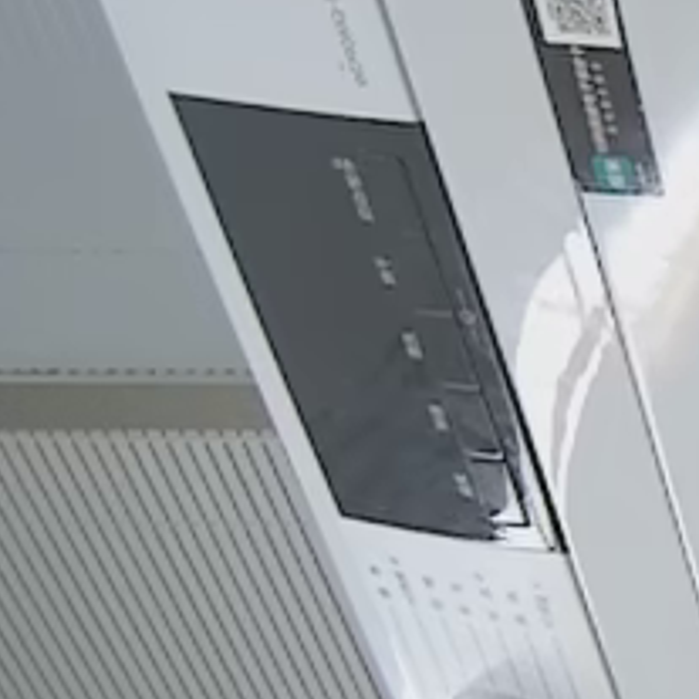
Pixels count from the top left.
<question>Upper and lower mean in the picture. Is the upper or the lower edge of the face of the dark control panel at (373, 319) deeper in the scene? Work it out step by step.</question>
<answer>Normal (right, down, forward): x=-0.55, y=0.55, z=-0.63
Result: Lower</answer>
